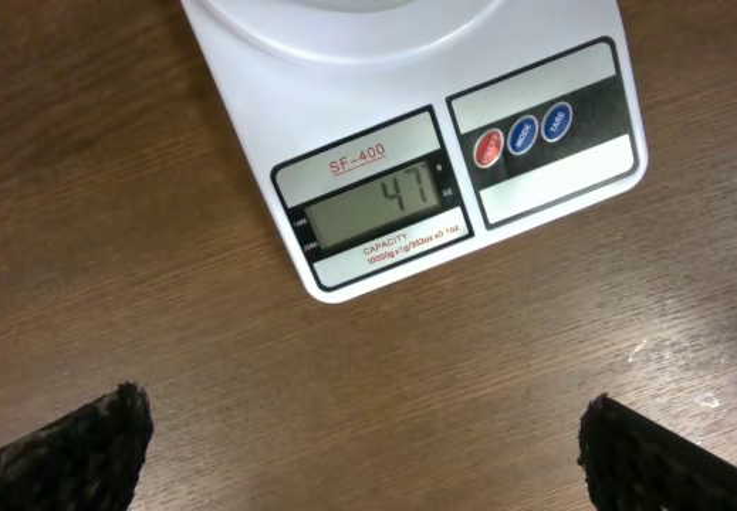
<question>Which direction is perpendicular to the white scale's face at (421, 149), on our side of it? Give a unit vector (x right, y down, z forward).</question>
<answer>x=0.06, y=0.26, z=-0.96</answer>
